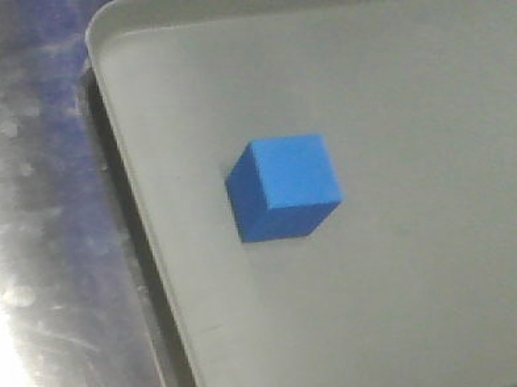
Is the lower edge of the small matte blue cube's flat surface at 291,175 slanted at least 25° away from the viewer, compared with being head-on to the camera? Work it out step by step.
Normal (right, down, forward): [0.30, -0.50, -0.81]
Result: No.
